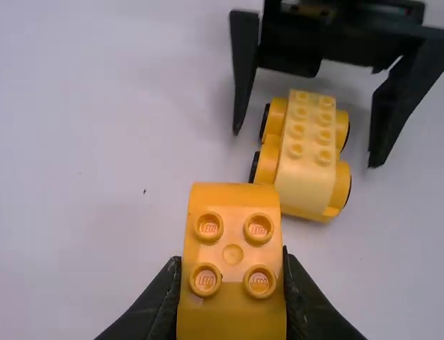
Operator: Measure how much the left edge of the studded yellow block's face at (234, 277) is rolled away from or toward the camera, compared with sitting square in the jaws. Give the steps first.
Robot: Normal (right, down, forward): (-0.06, -0.47, -0.88)
Line between the fingertips: (1.00, -0.01, -0.01)
Result: away by 3 degrees
